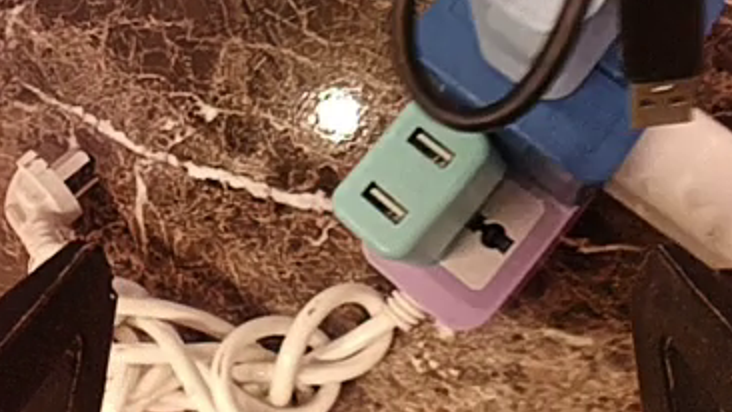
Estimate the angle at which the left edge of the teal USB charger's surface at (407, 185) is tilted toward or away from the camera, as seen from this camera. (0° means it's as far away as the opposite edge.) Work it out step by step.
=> Normal (right, down, forward): x=-0.30, y=-0.11, z=-0.95
Result: Away by 14°
